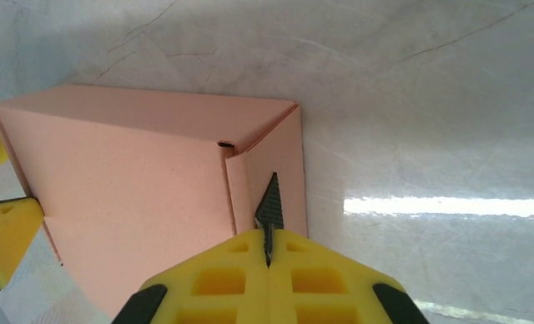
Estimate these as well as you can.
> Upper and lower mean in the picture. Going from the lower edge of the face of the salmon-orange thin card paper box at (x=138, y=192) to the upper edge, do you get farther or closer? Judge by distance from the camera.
closer
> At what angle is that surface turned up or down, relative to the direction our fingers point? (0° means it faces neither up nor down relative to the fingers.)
up by 1 deg
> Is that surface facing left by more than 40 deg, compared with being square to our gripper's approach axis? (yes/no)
no
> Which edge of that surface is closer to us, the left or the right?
right
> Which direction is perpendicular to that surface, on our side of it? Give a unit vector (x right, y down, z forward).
[-0.48, 0.46, -0.75]
